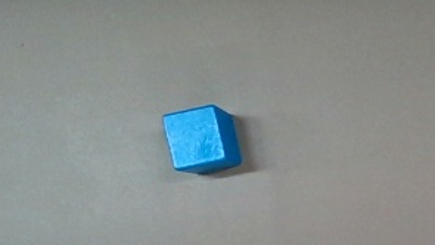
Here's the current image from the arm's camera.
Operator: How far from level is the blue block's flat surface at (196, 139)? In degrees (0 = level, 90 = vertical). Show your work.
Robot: Normal (right, down, forward): x=-0.29, y=-0.15, z=-0.95
Up: x=-0.31, y=-0.12, z=-0.94
Result: 2°
